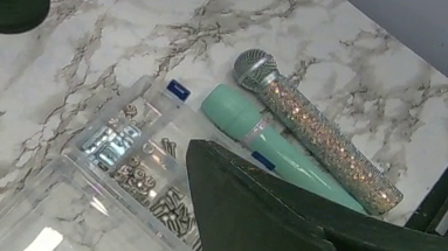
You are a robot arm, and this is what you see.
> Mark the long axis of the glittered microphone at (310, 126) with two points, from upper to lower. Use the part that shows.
(240, 55) and (391, 208)
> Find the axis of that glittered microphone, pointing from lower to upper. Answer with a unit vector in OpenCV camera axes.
[-0.66, -0.75, 0.06]
